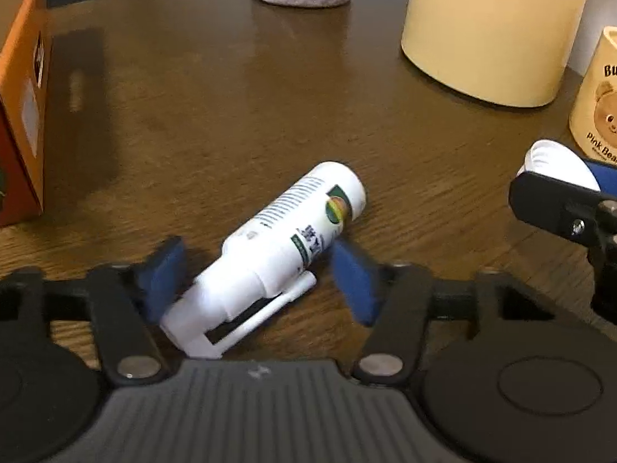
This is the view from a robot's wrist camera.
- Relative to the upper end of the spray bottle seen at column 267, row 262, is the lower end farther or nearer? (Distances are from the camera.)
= nearer
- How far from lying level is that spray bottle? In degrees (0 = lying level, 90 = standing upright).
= 10 degrees
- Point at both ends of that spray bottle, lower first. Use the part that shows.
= column 179, row 349 and column 352, row 169
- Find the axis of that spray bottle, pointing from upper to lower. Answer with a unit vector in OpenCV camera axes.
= x=-0.61, y=0.68, z=-0.41
